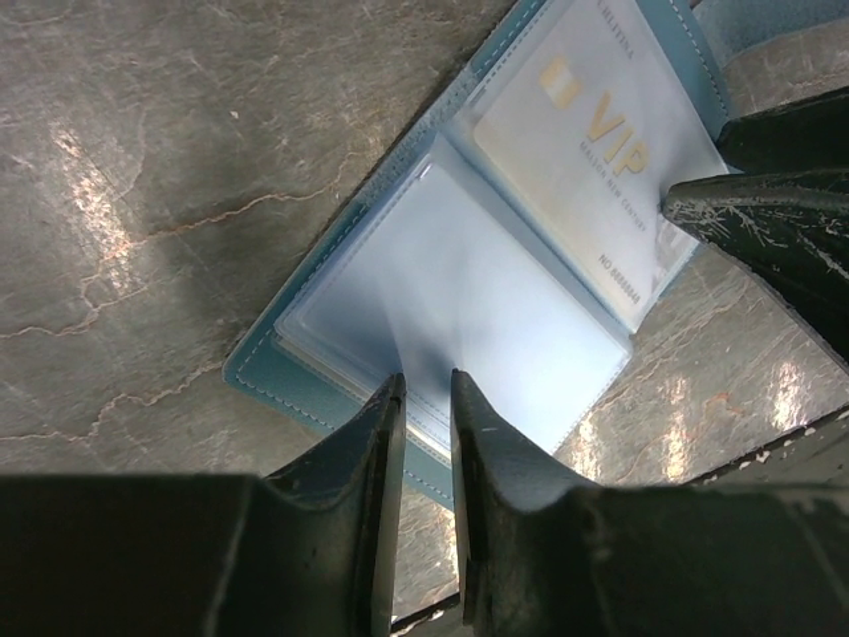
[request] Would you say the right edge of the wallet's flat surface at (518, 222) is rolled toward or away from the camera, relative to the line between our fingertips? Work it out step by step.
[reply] Normal (right, down, forward): x=0.37, y=0.28, z=-0.89
Line between the fingertips: x=1.00, y=0.00, z=-0.01
Result: away
